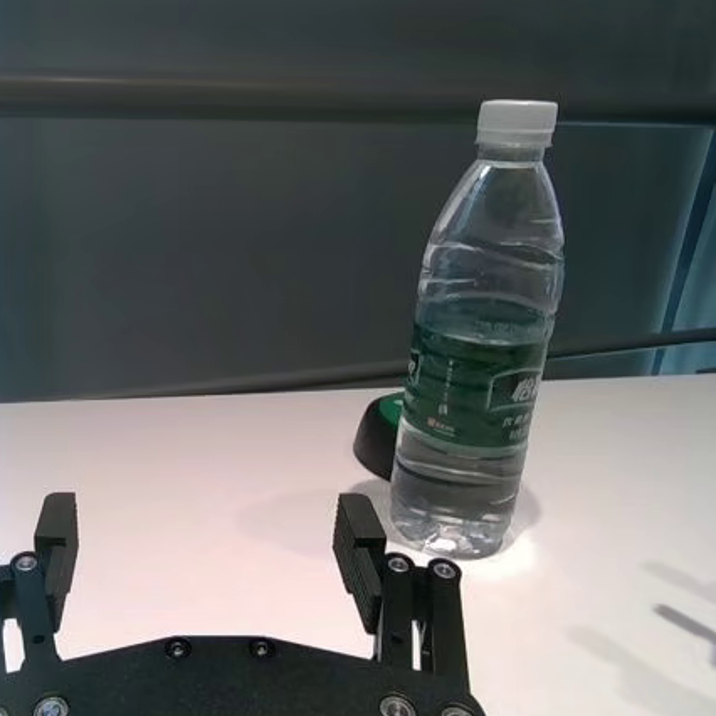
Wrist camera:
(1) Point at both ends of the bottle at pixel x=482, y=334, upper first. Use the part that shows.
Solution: x=524, y=102 and x=440, y=554
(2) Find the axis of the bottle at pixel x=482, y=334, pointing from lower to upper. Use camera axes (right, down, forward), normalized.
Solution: x=0.13, y=-0.95, z=-0.27
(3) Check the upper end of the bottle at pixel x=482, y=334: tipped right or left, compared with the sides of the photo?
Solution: Right.
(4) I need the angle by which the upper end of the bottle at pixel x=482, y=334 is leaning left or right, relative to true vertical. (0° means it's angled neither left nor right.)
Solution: Left by 1 deg.
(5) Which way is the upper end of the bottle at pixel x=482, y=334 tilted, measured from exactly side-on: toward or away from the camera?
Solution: Toward.
